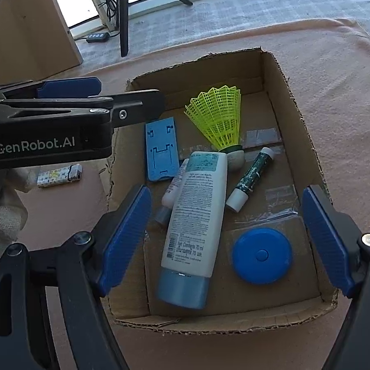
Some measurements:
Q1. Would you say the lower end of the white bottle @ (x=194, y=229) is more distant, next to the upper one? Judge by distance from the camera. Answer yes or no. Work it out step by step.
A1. Ends: lower (x=181, y=306); upper (x=209, y=150)
Axis, upper to lower (right, down, forward): (-0.21, 0.93, -0.30)
Result: no

